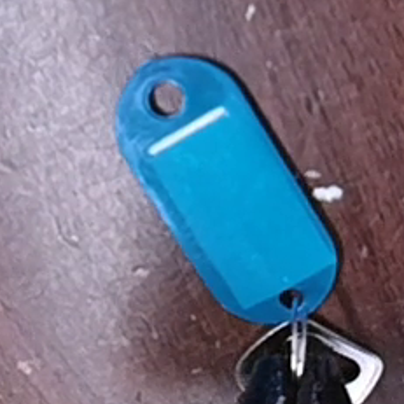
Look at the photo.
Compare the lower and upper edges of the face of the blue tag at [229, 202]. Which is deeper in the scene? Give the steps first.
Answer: Normal (right, down, forward): x=-0.11, y=0.28, z=-0.95
Result: the lower edge
